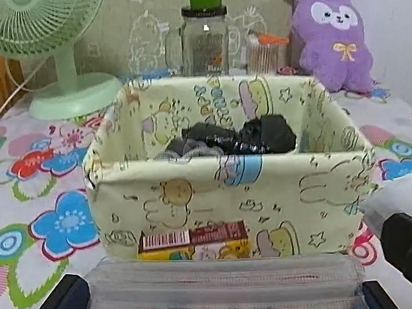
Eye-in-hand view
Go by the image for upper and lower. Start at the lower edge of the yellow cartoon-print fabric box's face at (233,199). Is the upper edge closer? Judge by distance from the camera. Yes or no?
Yes.
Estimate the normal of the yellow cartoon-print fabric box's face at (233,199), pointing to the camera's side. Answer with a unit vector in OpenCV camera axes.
x=0.05, y=0.54, z=-0.84
